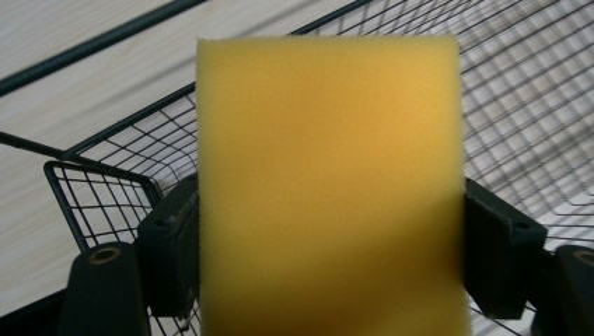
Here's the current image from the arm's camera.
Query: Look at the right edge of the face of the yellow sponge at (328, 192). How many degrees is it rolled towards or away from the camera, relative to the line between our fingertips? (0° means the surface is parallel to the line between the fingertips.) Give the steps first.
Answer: Normal (right, down, forward): (0.02, 0.02, -1.00)
Line between the fingertips: (1.00, 0.00, 0.00)
Result: 1 deg away from the camera
